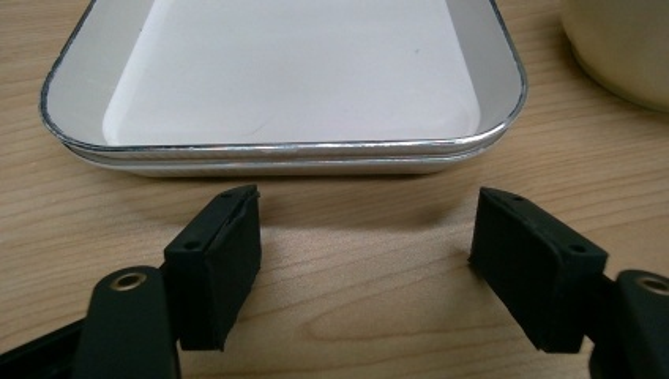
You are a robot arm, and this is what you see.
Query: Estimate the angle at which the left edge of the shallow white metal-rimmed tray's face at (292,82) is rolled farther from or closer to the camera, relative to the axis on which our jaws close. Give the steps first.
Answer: Normal (right, down, forward): [0.00, -0.49, -0.87]
Line between the fingertips: [1.00, 0.00, 0.00]
Result: 0 degrees.
